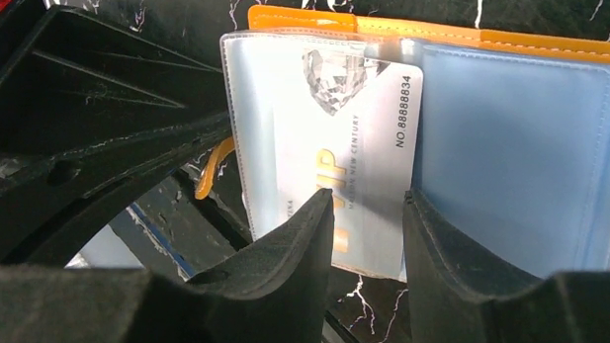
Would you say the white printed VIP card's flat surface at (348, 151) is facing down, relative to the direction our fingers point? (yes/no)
no

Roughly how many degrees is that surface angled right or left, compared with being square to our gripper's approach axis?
left by 26°

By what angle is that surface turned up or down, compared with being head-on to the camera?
down by 25°

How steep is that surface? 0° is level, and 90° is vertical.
13°

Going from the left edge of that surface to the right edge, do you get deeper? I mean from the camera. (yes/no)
no

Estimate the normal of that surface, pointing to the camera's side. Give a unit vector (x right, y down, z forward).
(-0.50, 0.42, -0.75)

